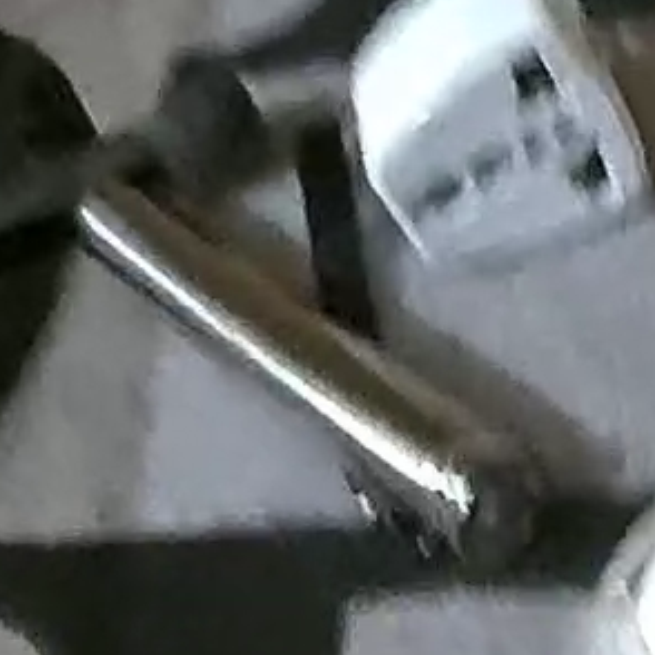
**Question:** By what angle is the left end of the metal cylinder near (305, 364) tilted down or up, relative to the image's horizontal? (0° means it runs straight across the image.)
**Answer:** 37 degrees up.

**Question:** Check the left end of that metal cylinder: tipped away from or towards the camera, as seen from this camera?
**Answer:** Away.

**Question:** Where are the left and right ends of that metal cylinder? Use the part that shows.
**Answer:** (87, 193) and (530, 528)

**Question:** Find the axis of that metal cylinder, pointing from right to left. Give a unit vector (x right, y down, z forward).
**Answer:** x=-0.58, y=-0.40, z=0.71

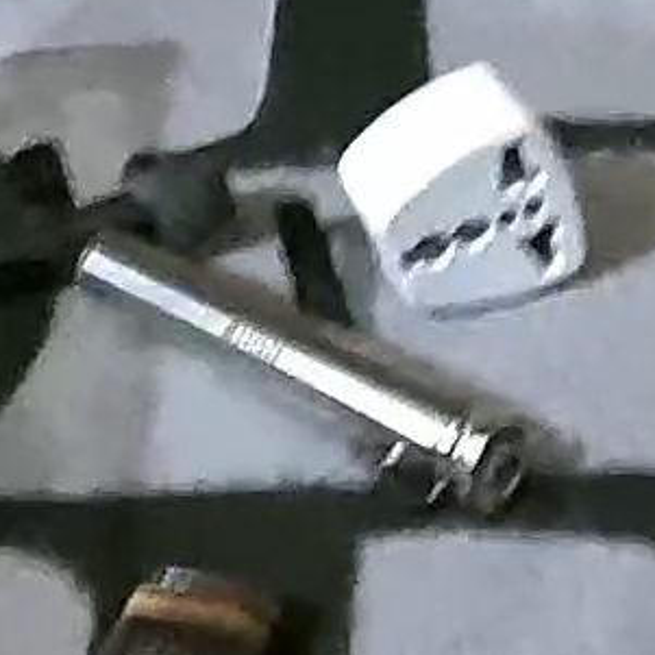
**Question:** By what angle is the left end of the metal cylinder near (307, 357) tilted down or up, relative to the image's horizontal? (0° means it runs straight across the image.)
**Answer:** 28 degrees up.

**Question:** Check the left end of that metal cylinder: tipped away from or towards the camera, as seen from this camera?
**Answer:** Away.

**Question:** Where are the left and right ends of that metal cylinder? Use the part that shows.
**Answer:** (87, 242) and (524, 477)

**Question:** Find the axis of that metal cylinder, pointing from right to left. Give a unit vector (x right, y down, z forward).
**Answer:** x=-0.68, y=-0.35, z=0.64

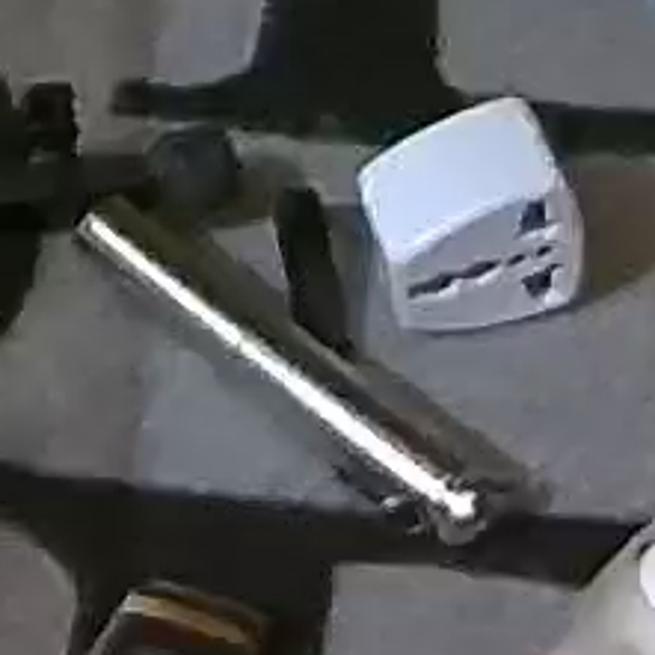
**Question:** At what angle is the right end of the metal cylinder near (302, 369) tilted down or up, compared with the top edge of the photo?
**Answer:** 38 degrees down.

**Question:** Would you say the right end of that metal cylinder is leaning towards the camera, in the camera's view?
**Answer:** Yes.

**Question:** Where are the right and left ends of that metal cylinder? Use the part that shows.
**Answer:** (512, 528) and (97, 201)

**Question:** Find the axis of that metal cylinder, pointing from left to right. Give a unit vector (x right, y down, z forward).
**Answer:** x=0.70, y=0.58, z=-0.42

